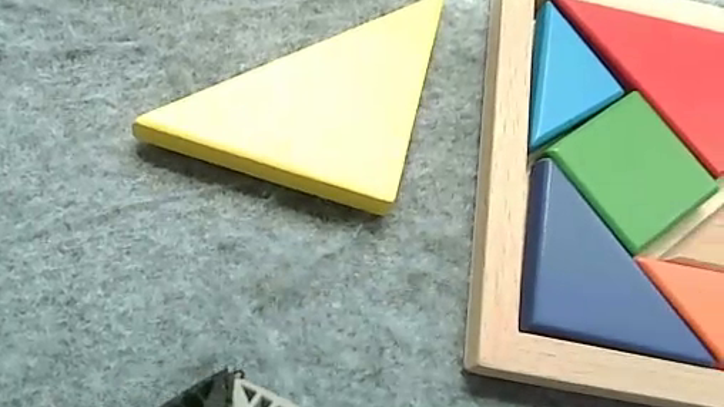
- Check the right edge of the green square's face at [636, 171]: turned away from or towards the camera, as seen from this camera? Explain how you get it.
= Normal (right, down, forward): x=0.22, y=-0.42, z=-0.88
Result: Away
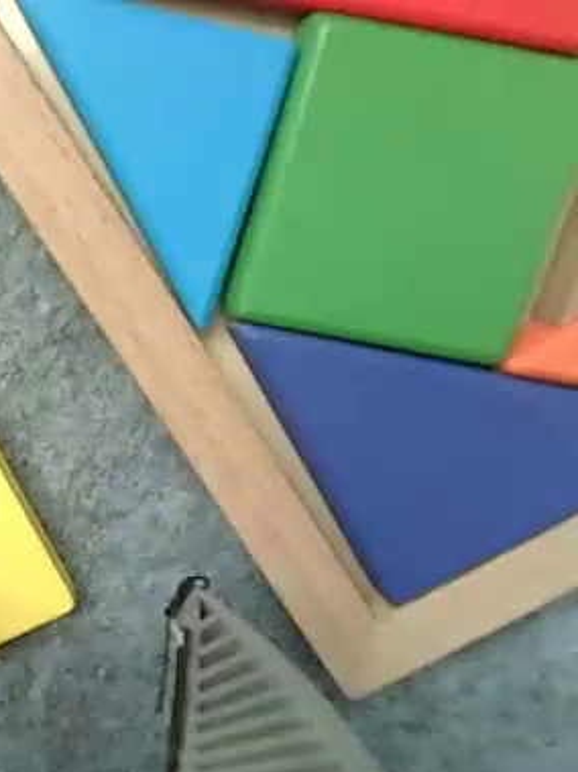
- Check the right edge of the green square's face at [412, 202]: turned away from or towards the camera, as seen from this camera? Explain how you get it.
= Normal (right, down, forward): x=0.27, y=0.25, z=-0.93
Result: Away
